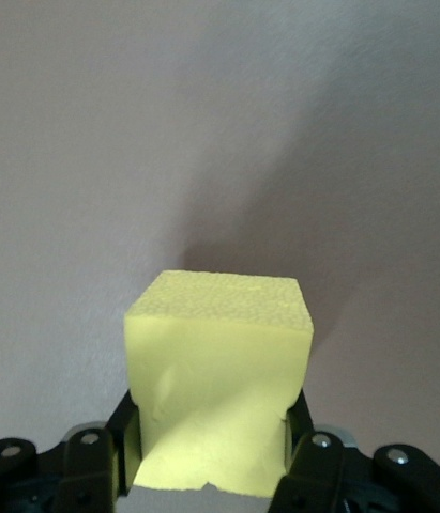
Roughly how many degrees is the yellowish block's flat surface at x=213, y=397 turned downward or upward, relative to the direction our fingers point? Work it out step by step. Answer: Normal (right, down, forward): x=-0.08, y=0.23, z=-0.97
Fingers: x=0.05, y=-0.08, z=1.00
Result: downward by 9 degrees
